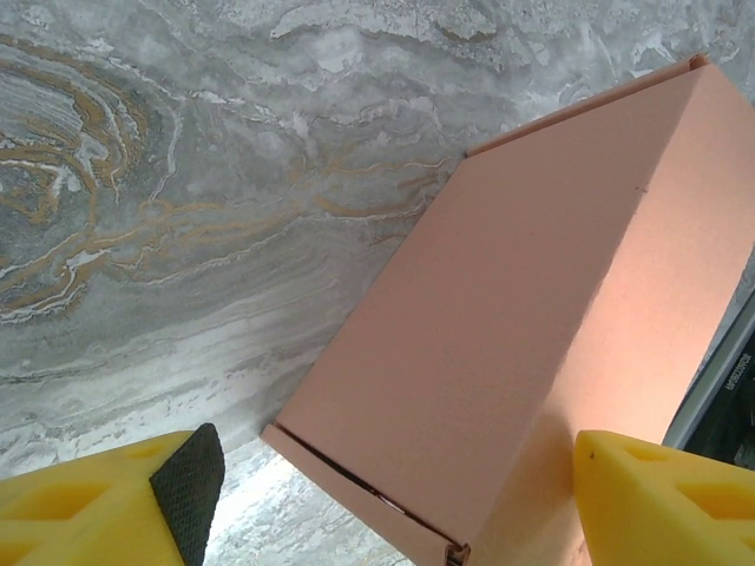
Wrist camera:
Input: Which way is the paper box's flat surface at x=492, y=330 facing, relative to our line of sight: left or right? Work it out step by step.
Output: Normal (right, down, forward): [-0.67, -0.63, -0.39]
Result: Left
